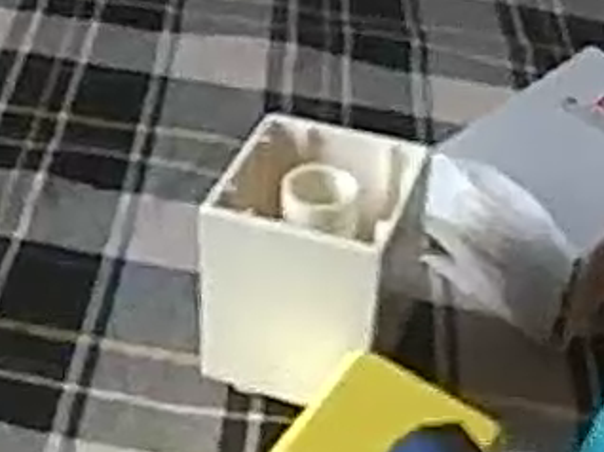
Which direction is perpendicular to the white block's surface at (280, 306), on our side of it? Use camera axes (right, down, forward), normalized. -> (-0.31, 0.58, -0.75)
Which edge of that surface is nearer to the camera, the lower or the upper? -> upper
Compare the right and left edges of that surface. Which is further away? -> left
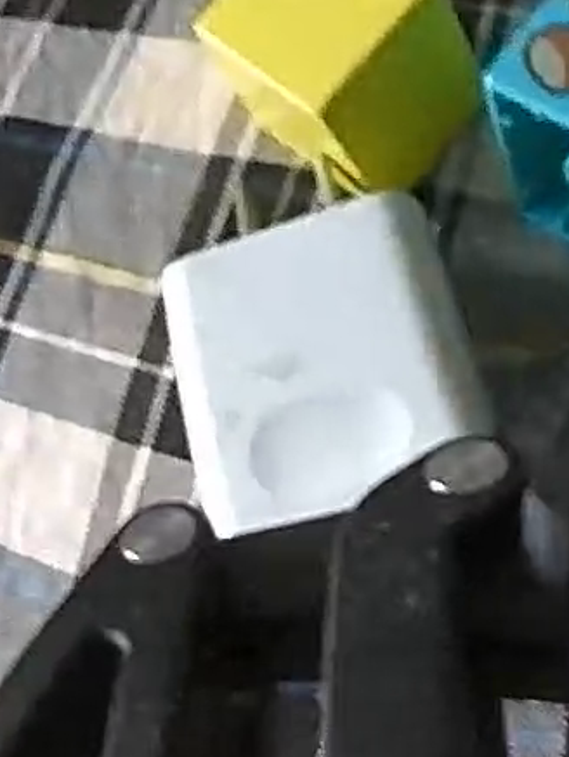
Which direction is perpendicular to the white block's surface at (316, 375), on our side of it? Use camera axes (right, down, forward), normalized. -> (-0.35, -0.37, -0.86)
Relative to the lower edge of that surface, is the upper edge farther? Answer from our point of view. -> yes
